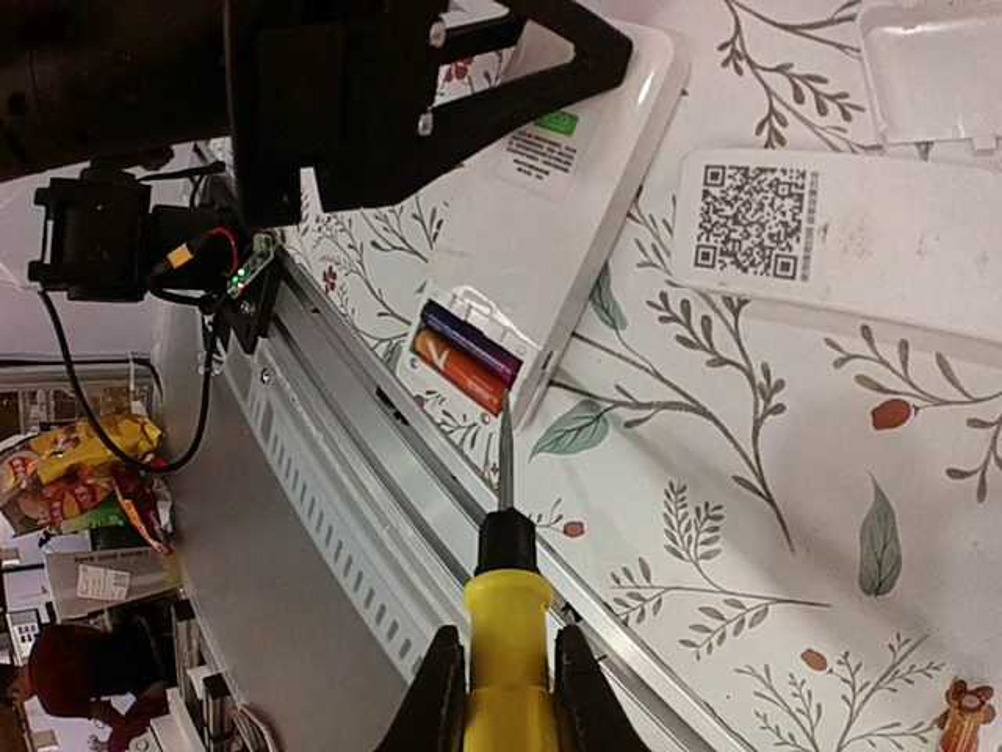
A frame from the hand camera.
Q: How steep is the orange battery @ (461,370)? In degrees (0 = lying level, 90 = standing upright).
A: 5°
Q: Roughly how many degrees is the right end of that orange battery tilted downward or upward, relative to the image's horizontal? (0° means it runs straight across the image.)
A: 37° downward
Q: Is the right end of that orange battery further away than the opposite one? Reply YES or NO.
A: NO
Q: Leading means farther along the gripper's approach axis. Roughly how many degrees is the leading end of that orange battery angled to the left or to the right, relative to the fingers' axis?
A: 46° to the left
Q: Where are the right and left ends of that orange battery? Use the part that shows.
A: (506,404) and (416,335)
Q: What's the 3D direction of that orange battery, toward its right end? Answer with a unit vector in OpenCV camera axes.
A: x=0.70, y=0.51, z=-0.50
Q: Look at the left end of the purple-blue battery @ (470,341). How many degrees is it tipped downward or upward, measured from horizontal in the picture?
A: 34° upward
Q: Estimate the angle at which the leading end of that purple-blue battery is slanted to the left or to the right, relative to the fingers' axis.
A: 47° to the left
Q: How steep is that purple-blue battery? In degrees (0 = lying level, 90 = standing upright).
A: 5°
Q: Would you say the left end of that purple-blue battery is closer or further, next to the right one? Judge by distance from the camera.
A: further
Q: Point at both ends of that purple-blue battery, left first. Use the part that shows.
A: (422,309) and (519,374)
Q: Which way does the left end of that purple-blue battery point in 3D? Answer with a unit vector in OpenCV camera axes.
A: x=-0.71, y=-0.50, z=0.49
